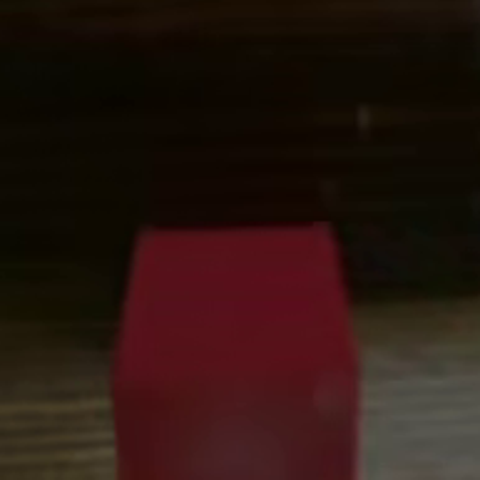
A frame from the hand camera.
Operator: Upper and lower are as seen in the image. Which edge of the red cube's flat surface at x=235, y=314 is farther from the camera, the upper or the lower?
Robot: The upper edge
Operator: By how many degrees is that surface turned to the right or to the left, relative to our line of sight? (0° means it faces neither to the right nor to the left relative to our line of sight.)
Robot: To the left by 2°
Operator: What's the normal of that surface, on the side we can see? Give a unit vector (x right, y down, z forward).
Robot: [-0.02, -0.83, -0.56]
